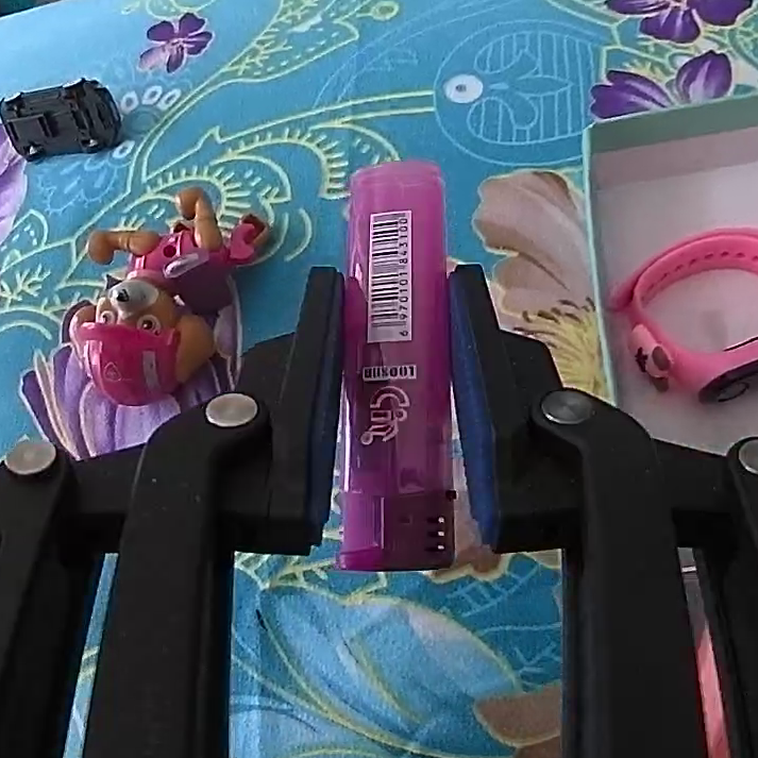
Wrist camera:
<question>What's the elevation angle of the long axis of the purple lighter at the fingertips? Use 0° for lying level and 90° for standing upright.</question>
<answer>8°</answer>
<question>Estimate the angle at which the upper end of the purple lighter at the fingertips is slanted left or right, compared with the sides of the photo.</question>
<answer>0°</answer>
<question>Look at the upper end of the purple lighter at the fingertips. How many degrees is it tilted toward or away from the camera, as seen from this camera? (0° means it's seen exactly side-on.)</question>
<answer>16° away</answer>
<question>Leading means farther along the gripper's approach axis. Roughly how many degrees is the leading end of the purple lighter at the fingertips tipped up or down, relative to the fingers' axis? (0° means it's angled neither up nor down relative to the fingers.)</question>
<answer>39° up</answer>
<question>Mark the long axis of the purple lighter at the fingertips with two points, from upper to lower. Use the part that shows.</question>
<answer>x=396, y=162 and x=393, y=570</answer>
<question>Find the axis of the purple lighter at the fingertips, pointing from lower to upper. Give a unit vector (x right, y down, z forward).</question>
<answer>[0.02, -0.97, 0.23]</answer>
